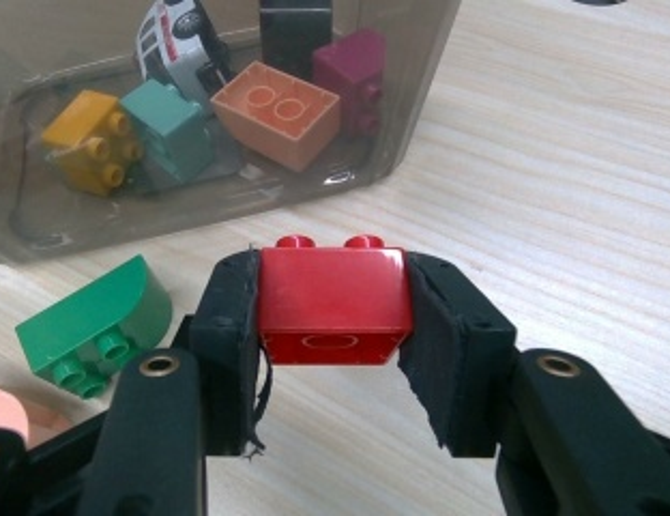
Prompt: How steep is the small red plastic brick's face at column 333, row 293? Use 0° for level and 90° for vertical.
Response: 6 deg.

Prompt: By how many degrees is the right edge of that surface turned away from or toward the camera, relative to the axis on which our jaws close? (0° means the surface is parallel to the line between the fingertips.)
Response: 2 deg toward the camera.

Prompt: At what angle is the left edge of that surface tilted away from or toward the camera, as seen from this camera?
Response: 4 deg toward the camera.

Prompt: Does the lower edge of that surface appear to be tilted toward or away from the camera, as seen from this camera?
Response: Toward the camera.

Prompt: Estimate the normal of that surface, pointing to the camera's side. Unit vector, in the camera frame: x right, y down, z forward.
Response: x=0.06, y=-0.40, z=-0.91

